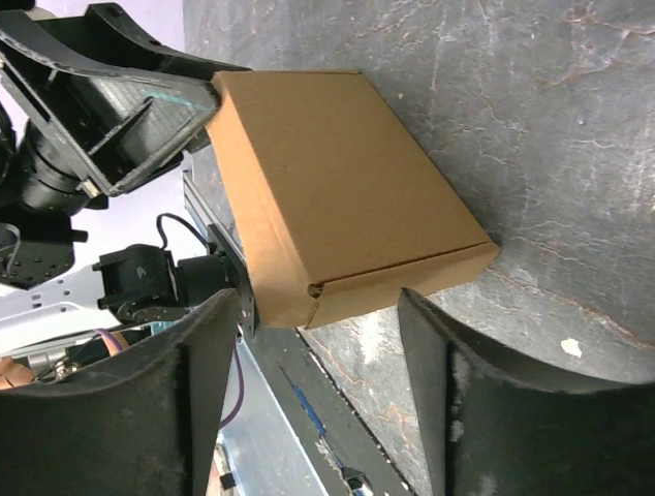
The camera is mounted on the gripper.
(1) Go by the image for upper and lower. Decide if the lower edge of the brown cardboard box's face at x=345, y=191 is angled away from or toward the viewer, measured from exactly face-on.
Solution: Toward.
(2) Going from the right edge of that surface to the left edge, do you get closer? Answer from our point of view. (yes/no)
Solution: Yes.
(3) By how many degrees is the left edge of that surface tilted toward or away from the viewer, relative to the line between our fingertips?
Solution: 14° toward.
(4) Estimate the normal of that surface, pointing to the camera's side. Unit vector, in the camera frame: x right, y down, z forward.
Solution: (0.25, -0.61, -0.75)
